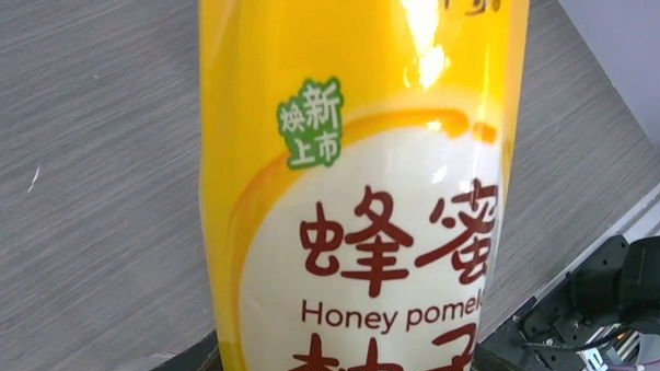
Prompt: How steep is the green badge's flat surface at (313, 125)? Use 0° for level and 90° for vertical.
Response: 38°.

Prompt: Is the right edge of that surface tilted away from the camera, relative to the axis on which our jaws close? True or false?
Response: False.

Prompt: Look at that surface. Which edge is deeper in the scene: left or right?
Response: Left.

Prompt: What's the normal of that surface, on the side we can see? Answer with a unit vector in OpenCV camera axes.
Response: (-0.25, 0.09, -0.96)

